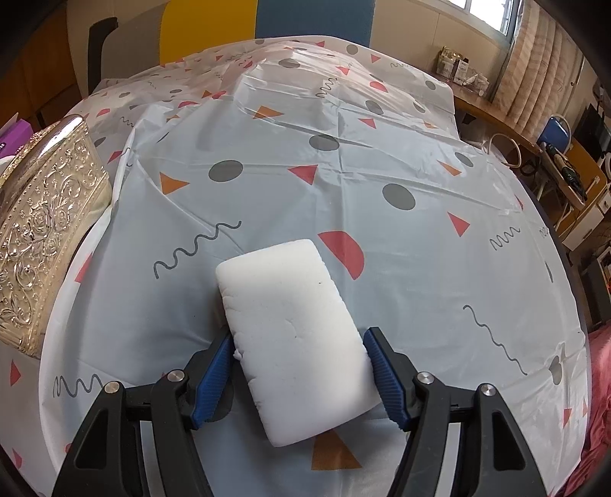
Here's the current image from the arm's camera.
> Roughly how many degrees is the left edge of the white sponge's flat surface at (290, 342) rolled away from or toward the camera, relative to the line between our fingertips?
3° toward the camera
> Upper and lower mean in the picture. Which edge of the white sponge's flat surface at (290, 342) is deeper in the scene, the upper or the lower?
the upper edge
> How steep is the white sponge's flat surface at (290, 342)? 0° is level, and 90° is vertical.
3°
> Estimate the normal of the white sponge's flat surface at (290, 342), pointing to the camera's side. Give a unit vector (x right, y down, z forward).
(0.08, -0.53, -0.84)
